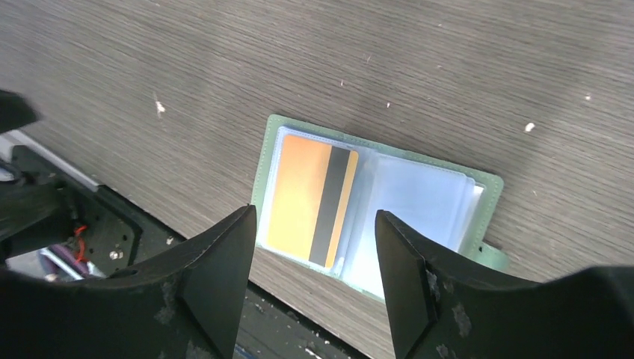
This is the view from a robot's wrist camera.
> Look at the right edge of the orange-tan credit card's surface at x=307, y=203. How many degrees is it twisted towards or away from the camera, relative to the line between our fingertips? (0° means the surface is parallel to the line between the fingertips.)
Towards by 22 deg
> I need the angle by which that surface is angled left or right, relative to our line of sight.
Left by 24 deg
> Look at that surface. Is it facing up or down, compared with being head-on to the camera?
Down
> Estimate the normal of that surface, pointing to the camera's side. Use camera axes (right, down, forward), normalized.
(-0.37, 0.14, -0.92)
